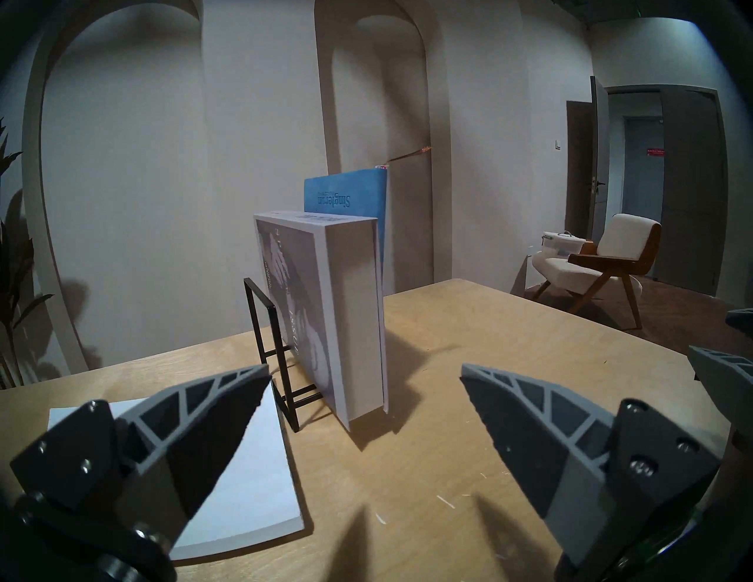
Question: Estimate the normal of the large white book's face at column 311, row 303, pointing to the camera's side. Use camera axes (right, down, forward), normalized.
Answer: x=-0.85, y=0.23, z=-0.48

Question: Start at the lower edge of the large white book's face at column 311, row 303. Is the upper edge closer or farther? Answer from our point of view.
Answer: Closer

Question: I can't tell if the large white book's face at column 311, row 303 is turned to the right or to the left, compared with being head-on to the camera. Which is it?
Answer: To the left

